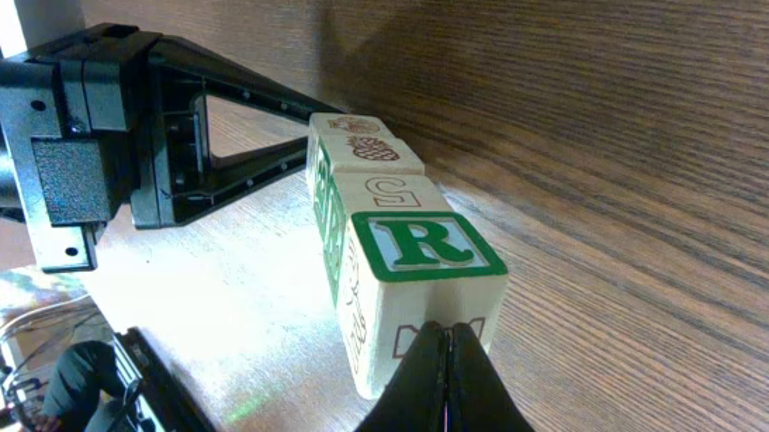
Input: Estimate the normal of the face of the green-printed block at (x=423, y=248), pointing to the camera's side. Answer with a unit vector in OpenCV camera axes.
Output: [0.09, -0.88, -0.47]
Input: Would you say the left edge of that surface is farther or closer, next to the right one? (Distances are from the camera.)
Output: Closer.
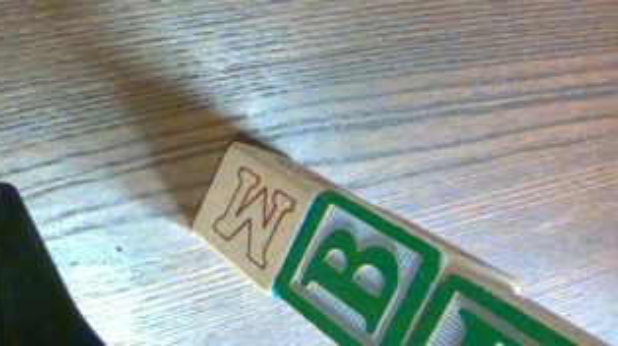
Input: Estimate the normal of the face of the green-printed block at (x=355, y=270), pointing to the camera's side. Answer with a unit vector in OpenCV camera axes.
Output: [-0.48, -0.16, -0.86]
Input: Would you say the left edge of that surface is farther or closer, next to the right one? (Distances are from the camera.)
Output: Farther.
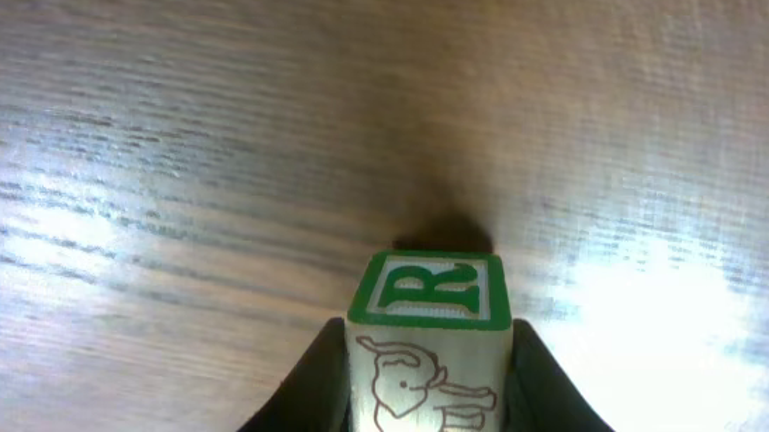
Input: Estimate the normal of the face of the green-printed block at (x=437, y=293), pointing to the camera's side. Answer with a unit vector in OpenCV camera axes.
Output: [-0.01, -0.92, -0.40]
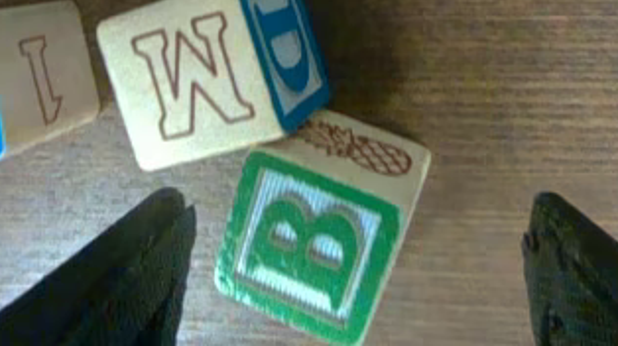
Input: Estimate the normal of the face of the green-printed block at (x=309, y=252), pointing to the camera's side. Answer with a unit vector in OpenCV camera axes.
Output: [-0.31, 0.31, -0.90]
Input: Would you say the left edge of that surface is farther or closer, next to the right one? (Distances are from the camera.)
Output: Farther.
